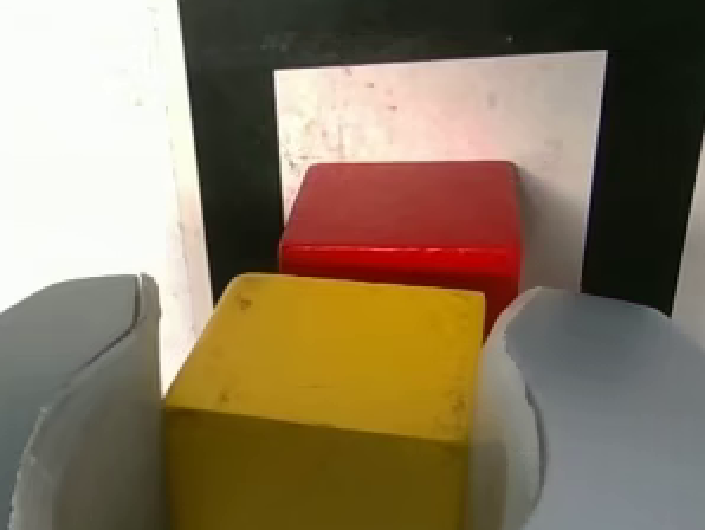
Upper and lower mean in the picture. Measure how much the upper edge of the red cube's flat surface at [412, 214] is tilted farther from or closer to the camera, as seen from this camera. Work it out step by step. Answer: Normal (right, down, forward): [-0.02, -0.89, -0.45]
Result: 66° farther.
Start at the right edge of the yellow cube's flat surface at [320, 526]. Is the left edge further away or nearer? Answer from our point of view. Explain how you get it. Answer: Normal (right, down, forward): [-0.13, 0.31, -0.94]
Result: Further away.
